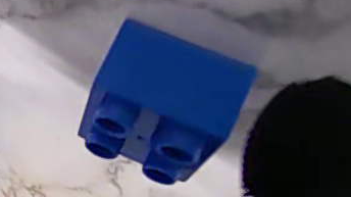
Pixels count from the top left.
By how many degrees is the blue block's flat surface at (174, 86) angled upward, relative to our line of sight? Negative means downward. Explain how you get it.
Normal (right, down, forward): [0.24, -0.36, -0.90]
Result: 23

